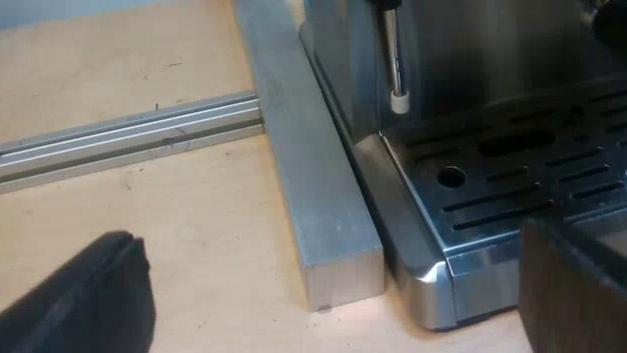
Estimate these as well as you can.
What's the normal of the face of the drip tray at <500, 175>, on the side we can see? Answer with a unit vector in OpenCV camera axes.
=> [-0.08, -0.70, -0.71]
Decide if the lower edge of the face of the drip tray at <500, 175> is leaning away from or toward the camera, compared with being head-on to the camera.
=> toward
